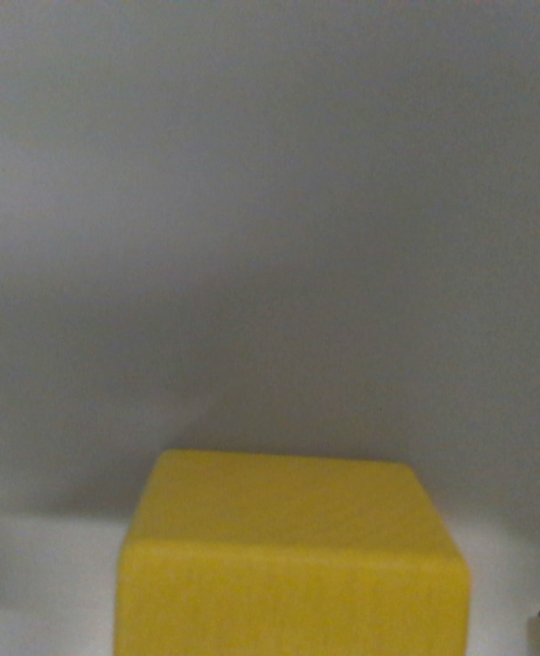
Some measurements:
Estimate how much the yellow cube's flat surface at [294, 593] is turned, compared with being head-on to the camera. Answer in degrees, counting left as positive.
-3
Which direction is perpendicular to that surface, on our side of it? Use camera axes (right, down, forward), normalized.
[0.02, 0.07, -1.00]
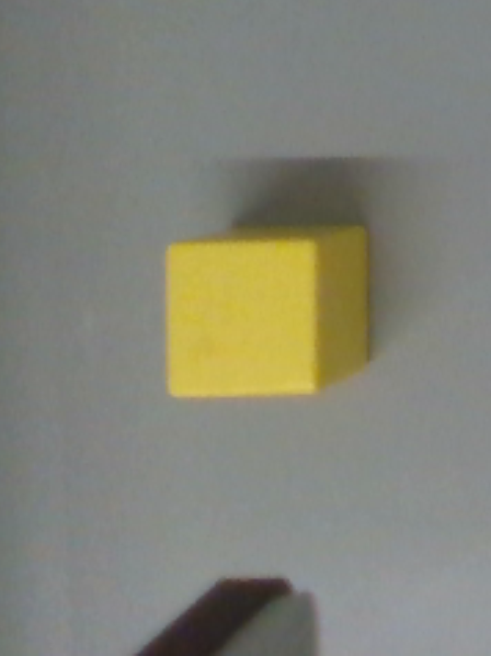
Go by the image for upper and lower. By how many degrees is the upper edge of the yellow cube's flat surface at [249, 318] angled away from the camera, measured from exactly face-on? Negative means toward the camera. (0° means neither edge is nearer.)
-6
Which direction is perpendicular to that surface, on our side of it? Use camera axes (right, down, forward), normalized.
[-0.35, 0.10, -0.93]
